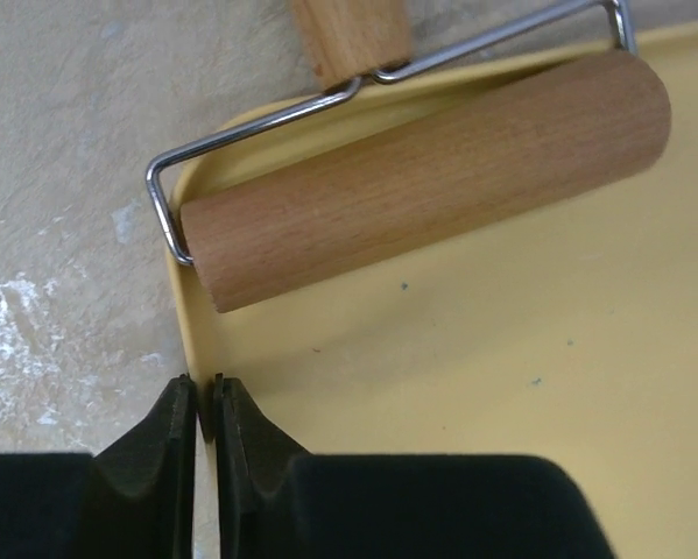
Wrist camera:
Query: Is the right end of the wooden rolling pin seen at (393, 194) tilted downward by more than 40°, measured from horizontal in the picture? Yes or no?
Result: No.
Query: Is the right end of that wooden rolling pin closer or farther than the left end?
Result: Farther.
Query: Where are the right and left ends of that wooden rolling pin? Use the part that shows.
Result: (668, 98) and (194, 264)
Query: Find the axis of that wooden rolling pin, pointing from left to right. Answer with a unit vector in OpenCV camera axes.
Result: (0.94, -0.32, 0.14)
